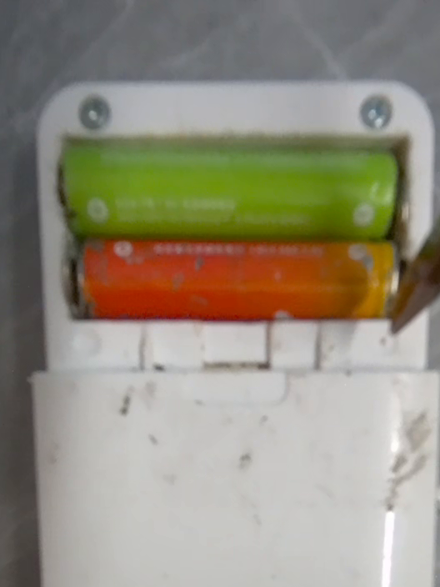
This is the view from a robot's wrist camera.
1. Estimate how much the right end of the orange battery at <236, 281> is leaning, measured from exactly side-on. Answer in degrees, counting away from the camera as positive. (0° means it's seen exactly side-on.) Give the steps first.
Ends: right <395, 278>; left <76, 285>
Axis, left to right (right, down, forward): [1.00, -0.02, -0.04]
Result: -1
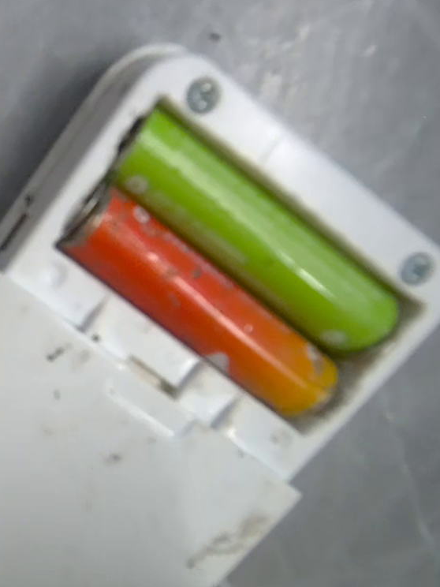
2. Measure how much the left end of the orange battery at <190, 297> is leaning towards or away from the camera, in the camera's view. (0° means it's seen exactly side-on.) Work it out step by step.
Ends: left <81, 210>; right <322, 403>
Axis, right to left (right, down, forward): [-0.64, -0.57, -0.51]
Result: Towards by 30 deg.
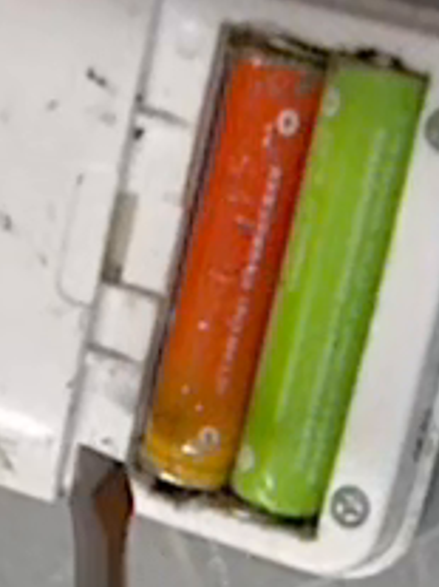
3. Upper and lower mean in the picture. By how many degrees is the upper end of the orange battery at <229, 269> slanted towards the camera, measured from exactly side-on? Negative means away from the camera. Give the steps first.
Ends: upper <282, 46>; lower <177, 487>
Axis, lower to upper (right, down, forward): [0.24, -0.97, -0.09]
Result: 5
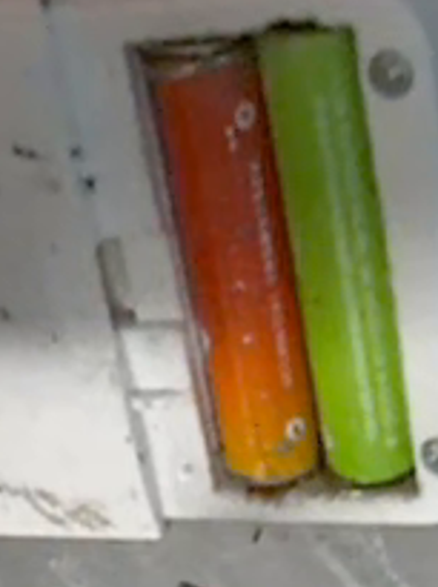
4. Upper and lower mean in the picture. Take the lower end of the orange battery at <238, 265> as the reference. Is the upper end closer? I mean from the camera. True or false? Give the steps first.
Ends: upper <197, 35>; lower <276, 488>
Axis, lower to upper (right, down, forward): [-0.18, -0.93, -0.32]
Result: True.
